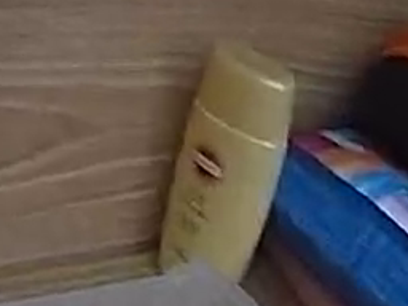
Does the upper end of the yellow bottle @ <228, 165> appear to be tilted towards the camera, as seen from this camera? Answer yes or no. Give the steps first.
Ends: upper <259, 52>; lower <195, 278>
Axis, lower to upper (right, down, forward): [0.25, -0.88, -0.39]
Result: yes
